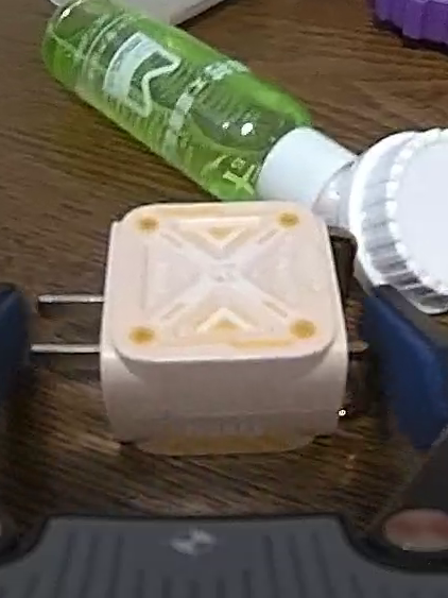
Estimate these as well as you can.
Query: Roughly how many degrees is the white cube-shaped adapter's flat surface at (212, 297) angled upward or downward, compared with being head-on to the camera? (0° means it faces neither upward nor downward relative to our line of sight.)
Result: upward by 40 degrees
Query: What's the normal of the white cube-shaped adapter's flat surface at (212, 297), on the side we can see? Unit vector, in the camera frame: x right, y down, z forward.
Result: x=0.00, y=-0.64, z=-0.77
